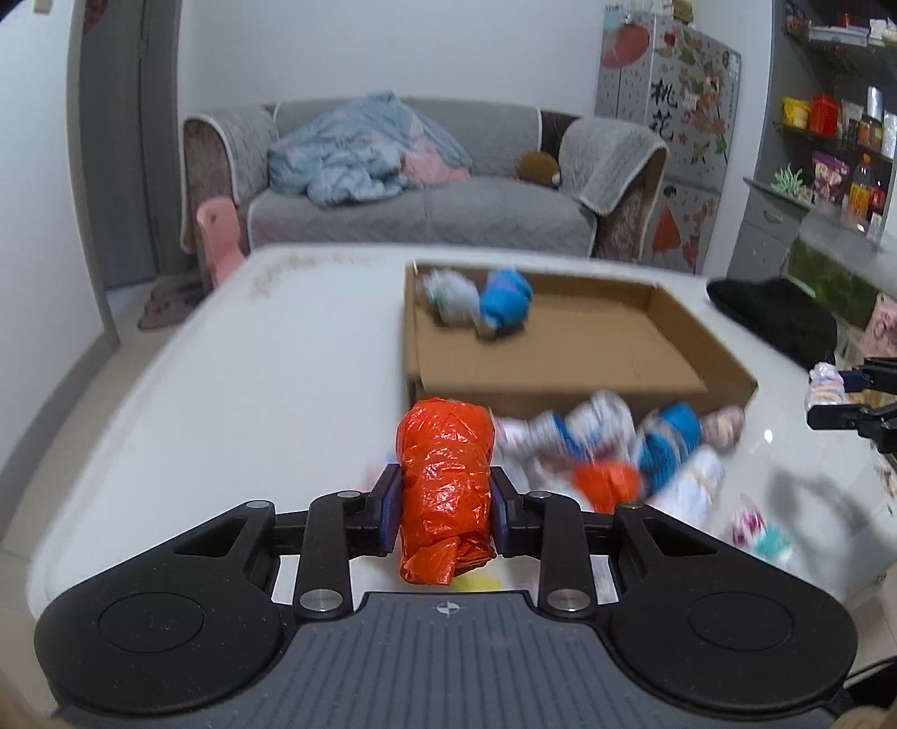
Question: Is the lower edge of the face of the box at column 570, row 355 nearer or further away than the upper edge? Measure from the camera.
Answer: nearer

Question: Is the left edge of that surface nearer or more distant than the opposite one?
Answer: nearer

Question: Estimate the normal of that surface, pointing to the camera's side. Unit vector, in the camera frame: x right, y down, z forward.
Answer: x=0.07, y=-0.82, z=-0.57

